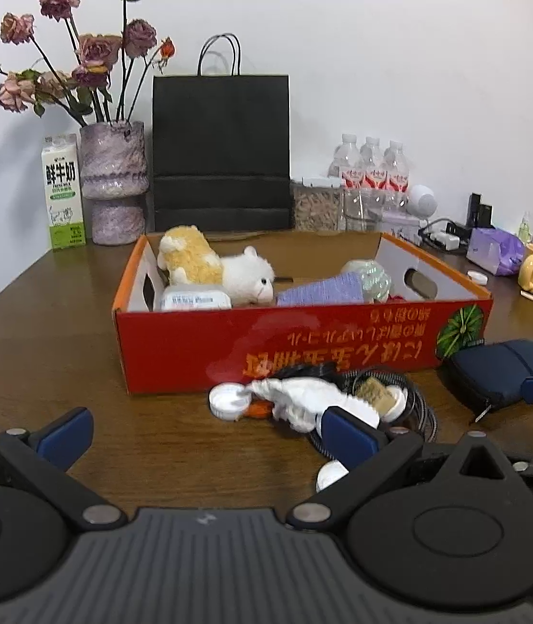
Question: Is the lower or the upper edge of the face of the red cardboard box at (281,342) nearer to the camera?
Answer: The upper edge

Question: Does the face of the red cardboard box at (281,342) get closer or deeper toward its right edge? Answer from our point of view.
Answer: Deeper

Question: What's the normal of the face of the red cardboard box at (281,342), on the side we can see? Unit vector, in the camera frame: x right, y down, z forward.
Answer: [0.22, 0.47, -0.86]

